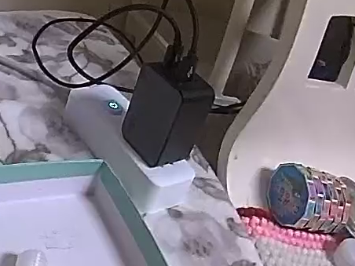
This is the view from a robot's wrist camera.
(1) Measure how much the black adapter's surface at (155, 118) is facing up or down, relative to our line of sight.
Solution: 13° down
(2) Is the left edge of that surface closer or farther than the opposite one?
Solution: Farther
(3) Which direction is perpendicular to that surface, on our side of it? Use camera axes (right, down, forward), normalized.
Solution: x=-0.65, y=0.17, z=-0.74
